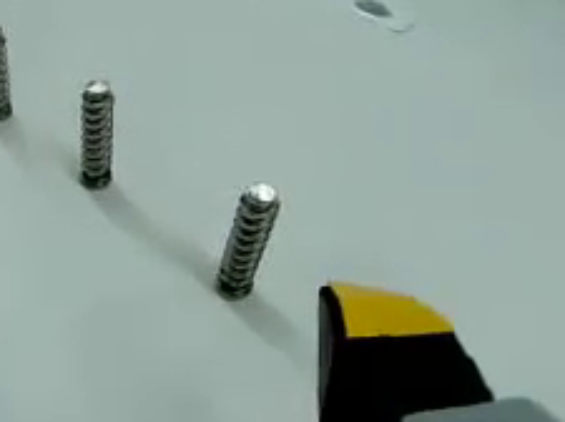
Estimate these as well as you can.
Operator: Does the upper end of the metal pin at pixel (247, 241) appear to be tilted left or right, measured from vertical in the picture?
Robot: Right
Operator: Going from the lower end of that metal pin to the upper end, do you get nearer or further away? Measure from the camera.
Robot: Nearer
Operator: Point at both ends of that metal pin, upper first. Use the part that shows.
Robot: (265, 184) and (227, 298)
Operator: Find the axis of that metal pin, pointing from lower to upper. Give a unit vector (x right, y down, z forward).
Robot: [0.24, -0.70, -0.67]
